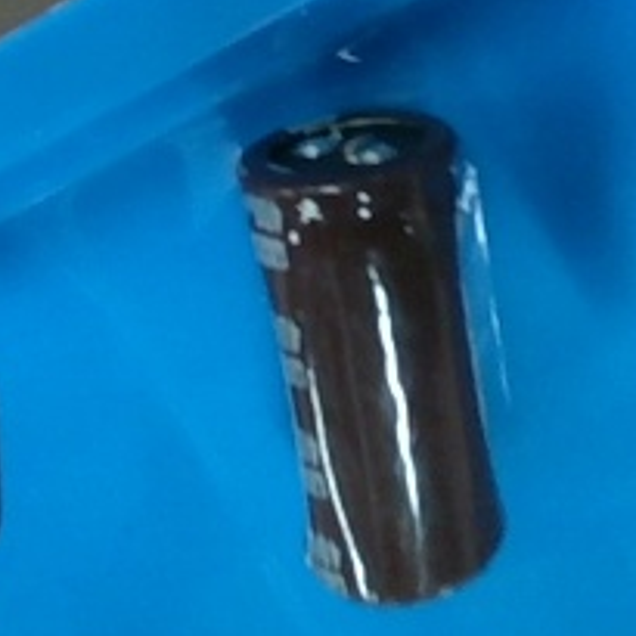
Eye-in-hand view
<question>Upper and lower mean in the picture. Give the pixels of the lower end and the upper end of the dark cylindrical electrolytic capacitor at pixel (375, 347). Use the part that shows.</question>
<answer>(419, 599) and (335, 118)</answer>
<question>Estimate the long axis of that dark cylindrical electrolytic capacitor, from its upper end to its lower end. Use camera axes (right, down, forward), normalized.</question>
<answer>x=0.18, y=0.88, z=0.44</answer>
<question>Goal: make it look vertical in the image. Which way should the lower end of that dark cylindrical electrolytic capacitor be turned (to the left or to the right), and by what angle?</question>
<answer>Turn it left by 10 deg</answer>
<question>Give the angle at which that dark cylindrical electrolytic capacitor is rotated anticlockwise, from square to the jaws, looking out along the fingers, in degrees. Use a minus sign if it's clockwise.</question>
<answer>7</answer>
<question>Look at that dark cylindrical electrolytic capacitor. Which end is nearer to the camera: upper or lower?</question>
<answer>Upper</answer>
